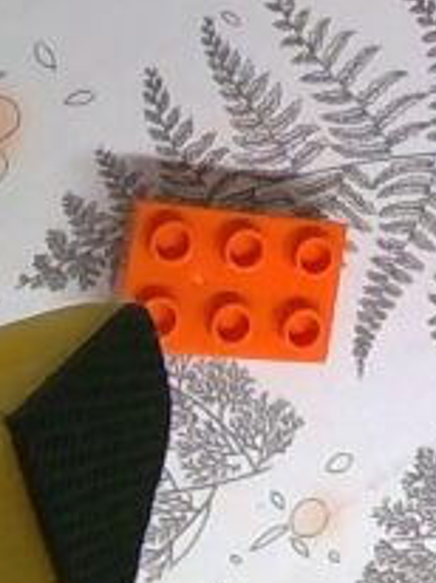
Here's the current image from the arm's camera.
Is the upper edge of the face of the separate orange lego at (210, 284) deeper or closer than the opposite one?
Closer
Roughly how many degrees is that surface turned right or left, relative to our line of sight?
10° right
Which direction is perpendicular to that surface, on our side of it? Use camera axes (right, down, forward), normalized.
x=0.19, y=0.15, z=-0.97
